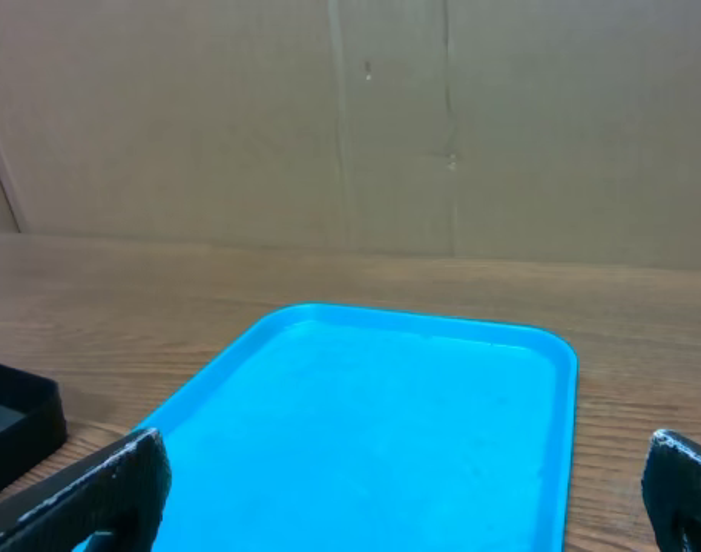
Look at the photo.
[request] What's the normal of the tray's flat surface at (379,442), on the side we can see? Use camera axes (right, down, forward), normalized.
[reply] [-0.13, -0.90, -0.42]
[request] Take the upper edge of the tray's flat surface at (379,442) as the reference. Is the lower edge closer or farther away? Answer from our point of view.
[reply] Closer.
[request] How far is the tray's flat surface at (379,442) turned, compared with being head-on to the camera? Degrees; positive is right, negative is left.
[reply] -9
